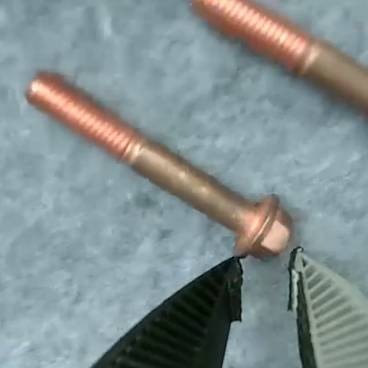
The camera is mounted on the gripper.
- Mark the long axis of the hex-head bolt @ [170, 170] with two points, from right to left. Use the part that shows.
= [287, 245] and [30, 82]
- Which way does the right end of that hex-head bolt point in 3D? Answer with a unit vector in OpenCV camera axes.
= (0.84, 0.54, 0.03)
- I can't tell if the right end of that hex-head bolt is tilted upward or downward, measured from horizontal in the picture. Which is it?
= down
